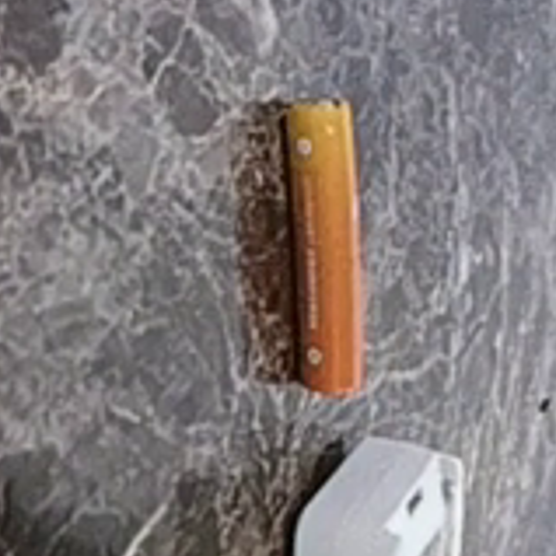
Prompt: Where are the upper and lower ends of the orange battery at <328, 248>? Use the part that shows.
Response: <315, 103> and <333, 393>

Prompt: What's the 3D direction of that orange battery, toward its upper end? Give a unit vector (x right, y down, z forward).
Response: (-0.03, -0.97, -0.22)

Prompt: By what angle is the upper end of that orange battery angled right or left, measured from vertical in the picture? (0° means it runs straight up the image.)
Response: left by 3°

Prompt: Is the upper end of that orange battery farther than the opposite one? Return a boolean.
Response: false

